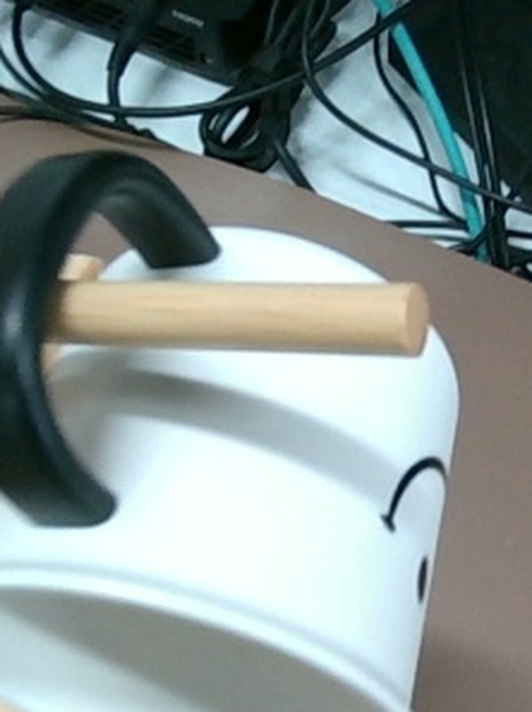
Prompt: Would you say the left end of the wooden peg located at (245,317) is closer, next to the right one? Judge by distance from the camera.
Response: Nope

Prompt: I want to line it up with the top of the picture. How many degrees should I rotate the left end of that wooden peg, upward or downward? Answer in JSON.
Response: {"turn": "none", "degrees": 0}

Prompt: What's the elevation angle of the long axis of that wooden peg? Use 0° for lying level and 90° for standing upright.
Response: 23 deg

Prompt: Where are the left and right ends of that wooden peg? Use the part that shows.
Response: (50,315) and (430,318)

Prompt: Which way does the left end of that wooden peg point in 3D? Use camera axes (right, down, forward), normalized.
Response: x=-0.86, y=-0.01, z=0.50

